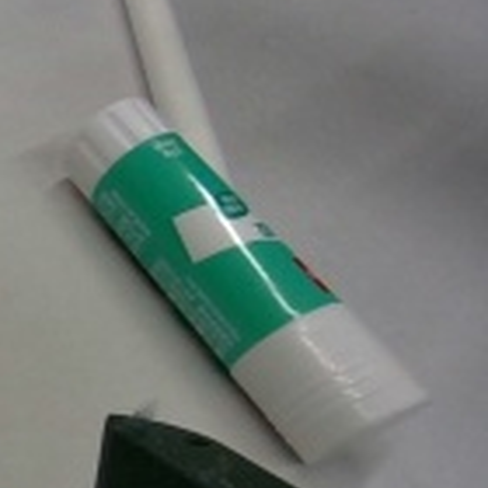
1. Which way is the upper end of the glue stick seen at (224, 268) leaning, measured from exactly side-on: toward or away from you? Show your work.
Ends: upper (95, 118); lower (369, 434)
Axis, lower to upper (right, down, forward): [-0.59, -0.75, 0.30]
Result: Away from me.
